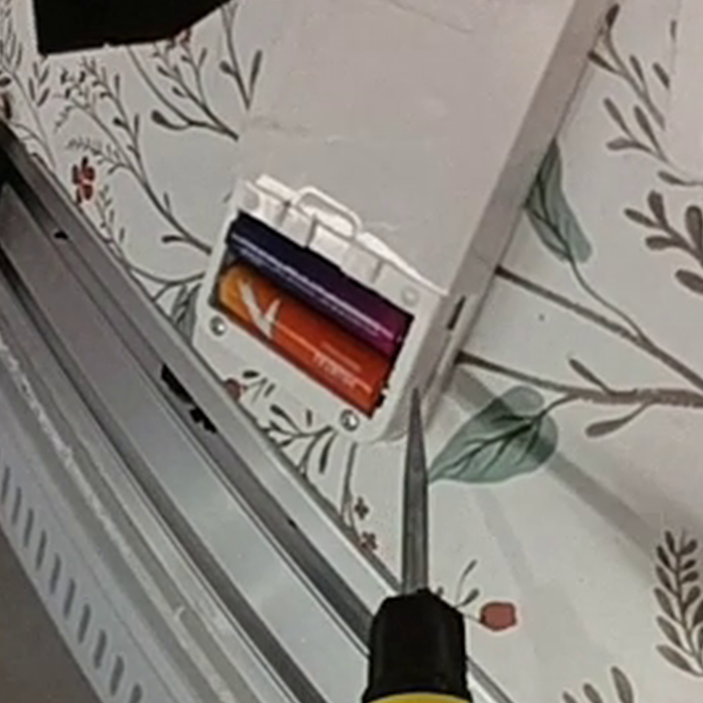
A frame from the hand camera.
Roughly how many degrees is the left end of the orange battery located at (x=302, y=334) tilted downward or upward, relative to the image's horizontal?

up by 35 degrees

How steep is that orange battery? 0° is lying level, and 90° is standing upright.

7 degrees

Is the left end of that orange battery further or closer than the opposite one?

further

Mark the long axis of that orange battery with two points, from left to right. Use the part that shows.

(x=220, y=277) and (x=384, y=392)

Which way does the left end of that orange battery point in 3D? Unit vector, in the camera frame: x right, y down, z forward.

x=-0.71, y=-0.49, z=0.51

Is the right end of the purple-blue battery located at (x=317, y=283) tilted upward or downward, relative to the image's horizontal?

down

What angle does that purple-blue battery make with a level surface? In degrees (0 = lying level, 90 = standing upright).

6 degrees

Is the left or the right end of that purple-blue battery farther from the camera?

left

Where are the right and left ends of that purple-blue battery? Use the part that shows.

(x=406, y=338) and (x=228, y=228)

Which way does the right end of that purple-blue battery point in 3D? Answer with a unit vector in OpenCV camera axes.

x=0.71, y=0.47, z=-0.52

